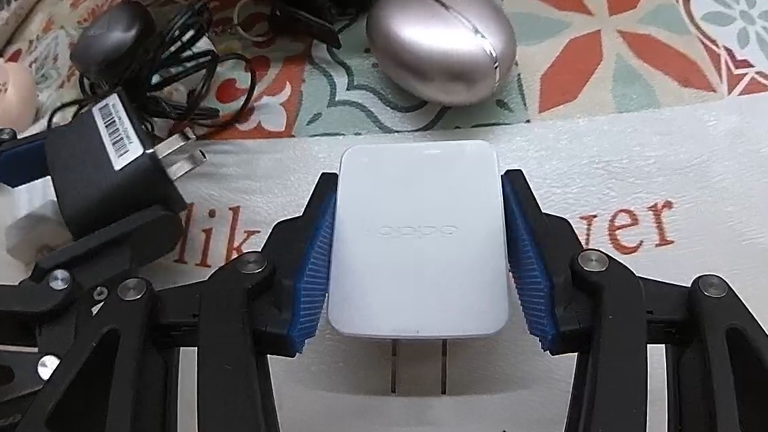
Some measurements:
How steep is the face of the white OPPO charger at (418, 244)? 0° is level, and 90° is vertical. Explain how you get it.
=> Normal (right, down, forward): [-0.19, -0.35, -0.92]
Up: [-0.18, -0.34, -0.92]
Result: 1°
